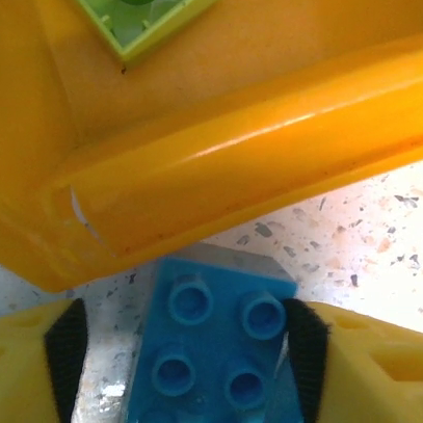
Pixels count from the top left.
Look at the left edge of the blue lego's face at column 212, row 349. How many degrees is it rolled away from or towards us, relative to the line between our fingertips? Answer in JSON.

{"direction": "towards", "degrees": 2}

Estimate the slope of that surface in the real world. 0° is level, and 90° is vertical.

5 deg.

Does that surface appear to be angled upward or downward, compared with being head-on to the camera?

Down.

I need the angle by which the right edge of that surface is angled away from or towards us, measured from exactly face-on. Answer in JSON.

{"direction": "away", "degrees": 5}

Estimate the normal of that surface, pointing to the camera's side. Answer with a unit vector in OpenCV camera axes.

x=0.08, y=0.15, z=-0.99

